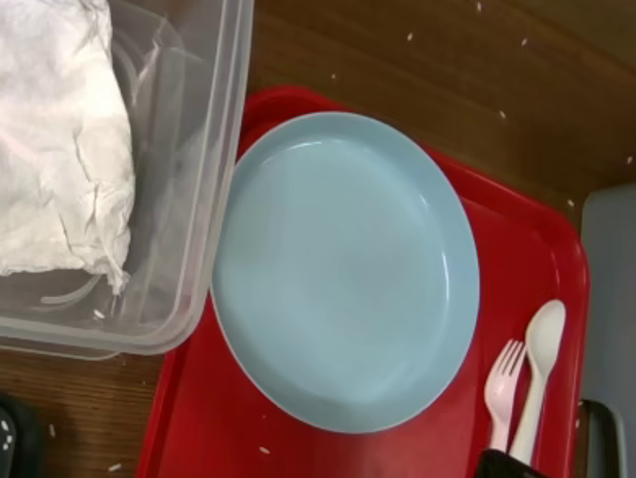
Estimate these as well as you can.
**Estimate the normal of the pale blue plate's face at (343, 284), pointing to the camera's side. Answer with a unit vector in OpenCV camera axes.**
x=0.51, y=-0.17, z=-0.84

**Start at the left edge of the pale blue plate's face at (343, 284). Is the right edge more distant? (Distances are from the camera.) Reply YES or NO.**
YES

